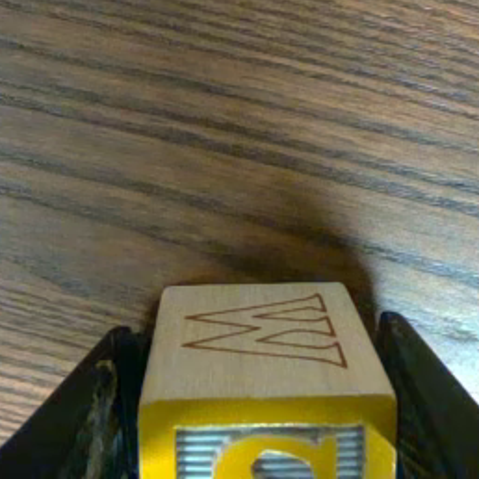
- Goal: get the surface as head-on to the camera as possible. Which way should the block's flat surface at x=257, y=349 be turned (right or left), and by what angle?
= Turn it 1 degree right.
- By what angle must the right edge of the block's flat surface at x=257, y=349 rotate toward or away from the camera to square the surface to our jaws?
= Turn it 2 degrees away from the camera.
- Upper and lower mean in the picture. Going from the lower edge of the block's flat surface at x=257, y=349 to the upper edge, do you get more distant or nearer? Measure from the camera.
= More distant.
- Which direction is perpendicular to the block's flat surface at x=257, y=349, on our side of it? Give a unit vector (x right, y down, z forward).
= x=-0.02, y=-0.92, z=-0.39
